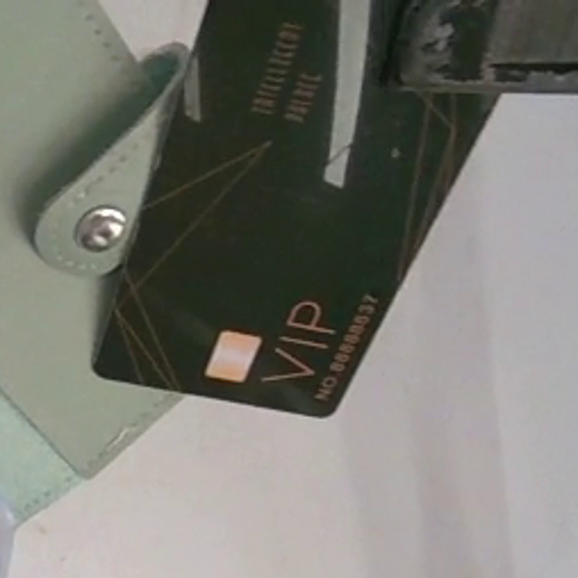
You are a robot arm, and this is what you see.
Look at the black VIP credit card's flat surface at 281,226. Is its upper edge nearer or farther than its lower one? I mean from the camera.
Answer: nearer
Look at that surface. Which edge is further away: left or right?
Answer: the right edge
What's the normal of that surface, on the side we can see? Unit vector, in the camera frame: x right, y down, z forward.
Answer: x=0.21, y=0.44, z=-0.87
